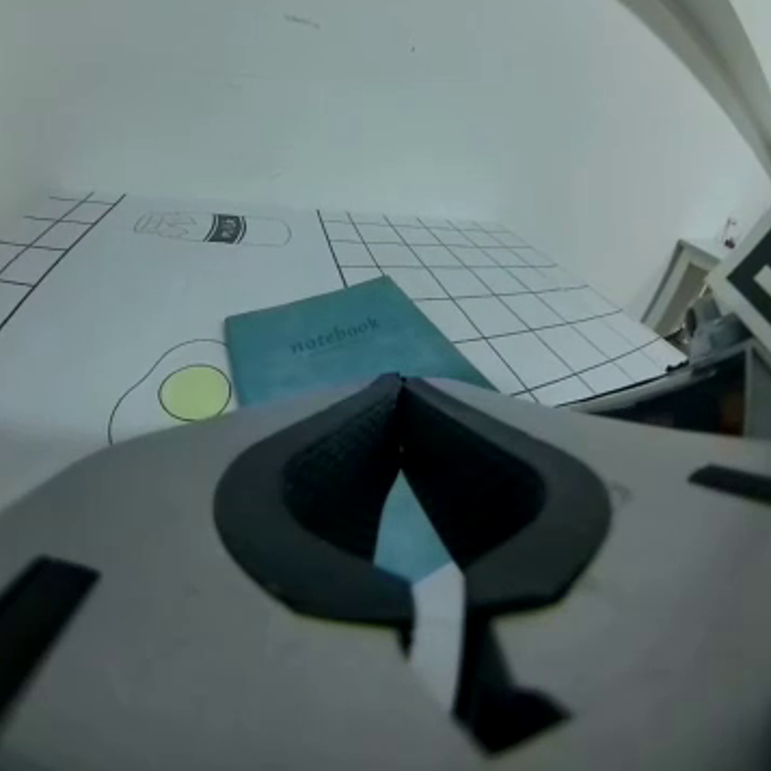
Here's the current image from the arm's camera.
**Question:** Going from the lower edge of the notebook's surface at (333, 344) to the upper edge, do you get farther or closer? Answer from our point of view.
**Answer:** farther

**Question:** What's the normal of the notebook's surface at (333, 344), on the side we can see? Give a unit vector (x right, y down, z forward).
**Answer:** (0.05, -0.58, -0.81)

